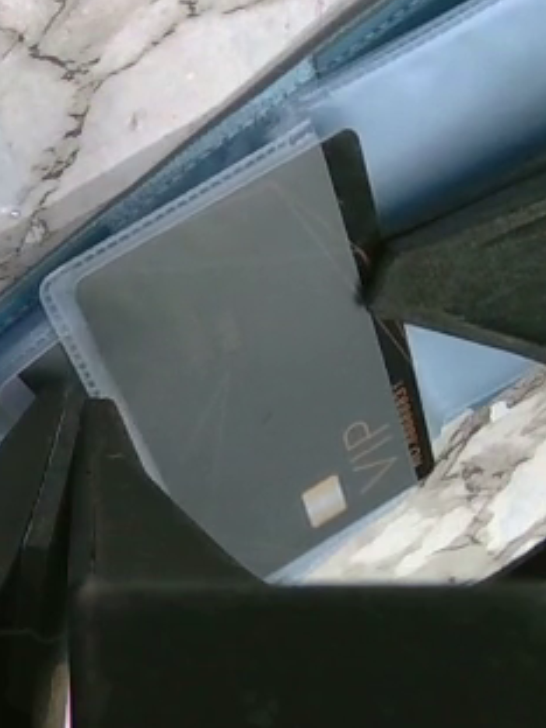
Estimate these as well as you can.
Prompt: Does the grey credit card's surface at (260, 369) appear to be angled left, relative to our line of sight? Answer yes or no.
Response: No

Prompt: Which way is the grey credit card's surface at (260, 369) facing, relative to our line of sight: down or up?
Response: Down

